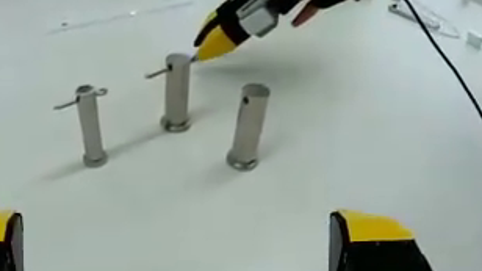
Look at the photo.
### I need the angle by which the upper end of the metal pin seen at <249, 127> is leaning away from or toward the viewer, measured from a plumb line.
2° toward.

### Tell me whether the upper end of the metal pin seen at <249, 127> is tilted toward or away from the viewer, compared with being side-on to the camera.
Toward.

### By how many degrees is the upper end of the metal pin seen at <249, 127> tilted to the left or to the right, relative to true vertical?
1° left.

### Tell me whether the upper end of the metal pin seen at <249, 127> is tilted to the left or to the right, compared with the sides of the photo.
Right.

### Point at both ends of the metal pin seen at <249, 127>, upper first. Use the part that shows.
<256, 84> and <240, 170>

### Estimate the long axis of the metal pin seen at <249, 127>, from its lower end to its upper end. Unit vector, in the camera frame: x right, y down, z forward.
(0.13, -0.76, -0.64)

